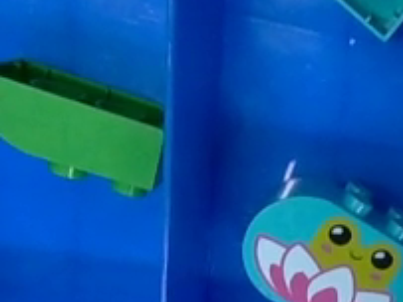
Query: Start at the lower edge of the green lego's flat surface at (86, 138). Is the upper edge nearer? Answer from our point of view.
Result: yes
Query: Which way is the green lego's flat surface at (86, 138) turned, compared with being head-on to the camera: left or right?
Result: left
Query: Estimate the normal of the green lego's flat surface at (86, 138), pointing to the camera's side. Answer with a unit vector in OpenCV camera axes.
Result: [-0.23, 0.24, -0.94]
